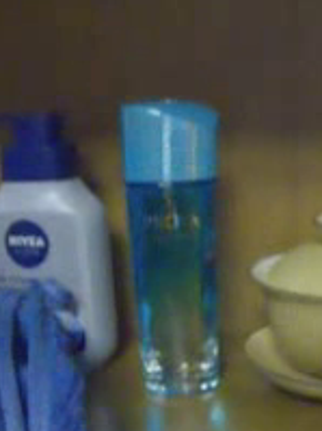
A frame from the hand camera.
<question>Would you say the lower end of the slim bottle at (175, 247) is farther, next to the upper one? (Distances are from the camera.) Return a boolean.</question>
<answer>True</answer>
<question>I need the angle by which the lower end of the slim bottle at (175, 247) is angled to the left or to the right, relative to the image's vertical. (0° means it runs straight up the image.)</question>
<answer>To the right by 3 degrees.</answer>
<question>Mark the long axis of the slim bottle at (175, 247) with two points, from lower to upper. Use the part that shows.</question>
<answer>(186, 395) and (172, 100)</answer>
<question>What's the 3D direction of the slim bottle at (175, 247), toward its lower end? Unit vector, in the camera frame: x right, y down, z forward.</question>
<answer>(0.04, 0.97, 0.26)</answer>
